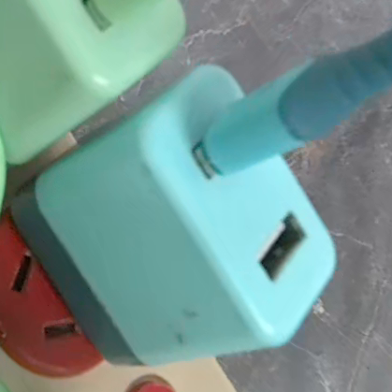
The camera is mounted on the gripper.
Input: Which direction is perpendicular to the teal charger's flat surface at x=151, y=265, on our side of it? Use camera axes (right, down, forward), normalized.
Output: [-0.50, 0.49, -0.71]
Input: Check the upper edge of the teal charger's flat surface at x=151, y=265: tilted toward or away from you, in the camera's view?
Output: toward
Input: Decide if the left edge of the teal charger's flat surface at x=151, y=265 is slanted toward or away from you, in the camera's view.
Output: away
